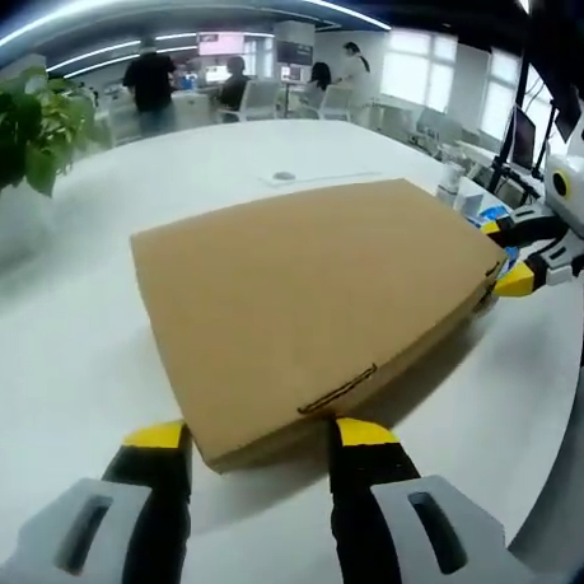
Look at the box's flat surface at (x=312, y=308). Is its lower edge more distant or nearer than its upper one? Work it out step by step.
Normal (right, down, forward): (0.10, -0.67, -0.73)
Result: nearer
